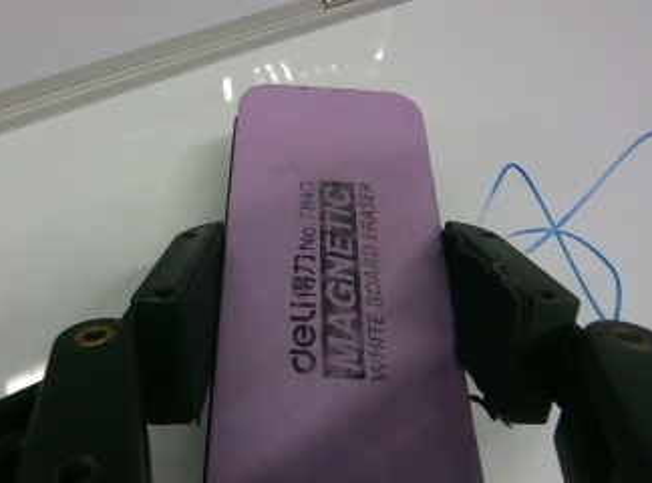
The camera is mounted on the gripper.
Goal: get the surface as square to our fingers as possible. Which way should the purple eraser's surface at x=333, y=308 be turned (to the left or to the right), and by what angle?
turn it left by 6°
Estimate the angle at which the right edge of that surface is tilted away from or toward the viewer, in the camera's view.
away by 9°
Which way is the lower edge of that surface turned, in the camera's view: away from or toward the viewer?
toward
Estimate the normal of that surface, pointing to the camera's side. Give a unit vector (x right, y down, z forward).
[0.14, -0.42, -0.89]
